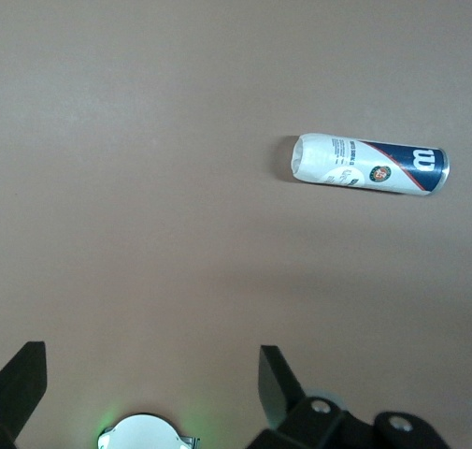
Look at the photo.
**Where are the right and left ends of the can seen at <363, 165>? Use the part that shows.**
<447, 176> and <292, 155>

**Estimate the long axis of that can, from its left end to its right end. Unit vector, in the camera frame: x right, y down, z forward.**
x=0.98, y=0.14, z=0.10

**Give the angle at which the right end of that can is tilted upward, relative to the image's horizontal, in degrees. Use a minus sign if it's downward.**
-8

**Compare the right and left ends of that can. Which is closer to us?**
left

